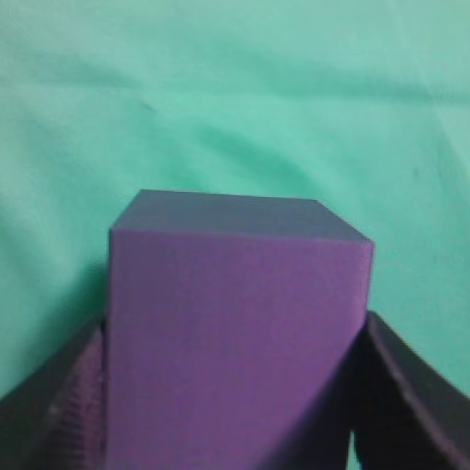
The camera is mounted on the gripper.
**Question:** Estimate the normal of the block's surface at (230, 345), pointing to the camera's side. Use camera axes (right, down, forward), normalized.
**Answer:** (0.07, 0.19, -0.98)

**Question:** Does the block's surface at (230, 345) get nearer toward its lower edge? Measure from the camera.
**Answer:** No.

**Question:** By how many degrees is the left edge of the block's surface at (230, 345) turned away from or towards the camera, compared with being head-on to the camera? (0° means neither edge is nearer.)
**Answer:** Towards by 4 degrees.

